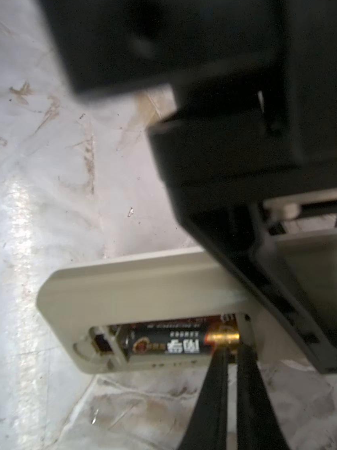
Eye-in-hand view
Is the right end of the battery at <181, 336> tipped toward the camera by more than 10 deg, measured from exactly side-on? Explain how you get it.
Ends: right <239, 331>; left <118, 342>
Axis, left to right (right, down, forward): (0.91, -0.13, -0.38)
Result: Yes.
